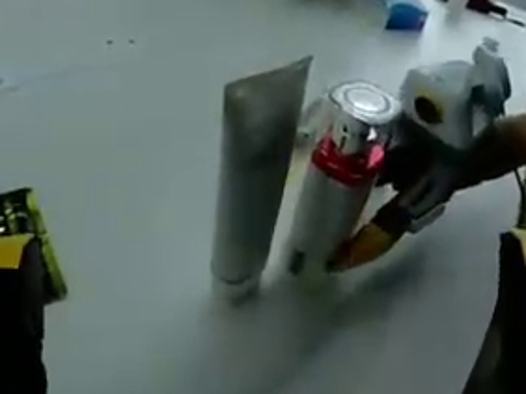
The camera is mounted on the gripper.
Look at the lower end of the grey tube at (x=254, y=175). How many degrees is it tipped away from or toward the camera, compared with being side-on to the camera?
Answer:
44° away
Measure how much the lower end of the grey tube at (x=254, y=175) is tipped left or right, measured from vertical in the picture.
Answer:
11° left
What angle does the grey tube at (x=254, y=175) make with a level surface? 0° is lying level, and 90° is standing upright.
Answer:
87°
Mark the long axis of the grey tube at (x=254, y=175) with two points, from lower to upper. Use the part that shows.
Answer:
(x=231, y=297) and (x=277, y=51)
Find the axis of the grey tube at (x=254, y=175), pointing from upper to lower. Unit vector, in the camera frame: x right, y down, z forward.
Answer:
[-0.15, 0.73, 0.67]
